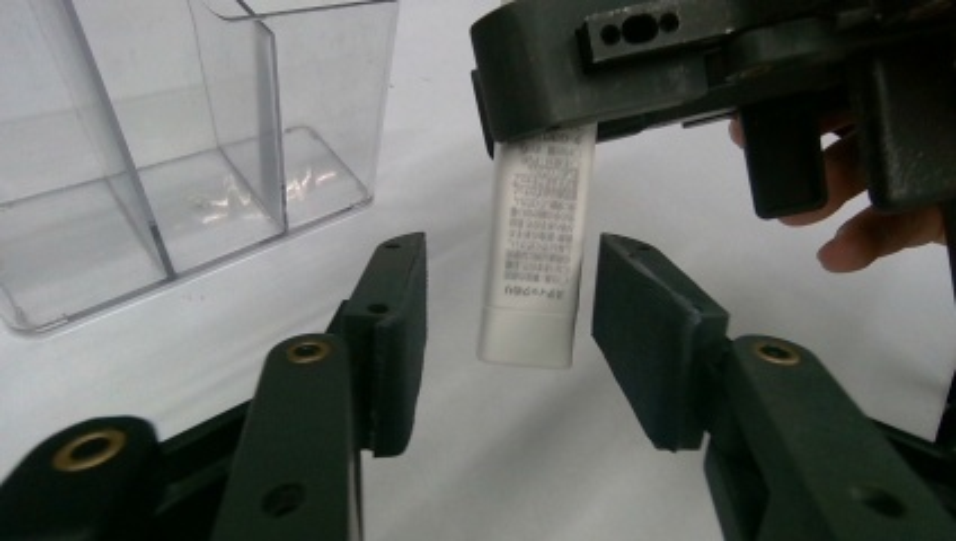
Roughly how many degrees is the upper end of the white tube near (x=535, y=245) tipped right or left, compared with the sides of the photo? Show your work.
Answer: Ends: upper (x=549, y=121); lower (x=522, y=366)
Result: Right by 6 degrees
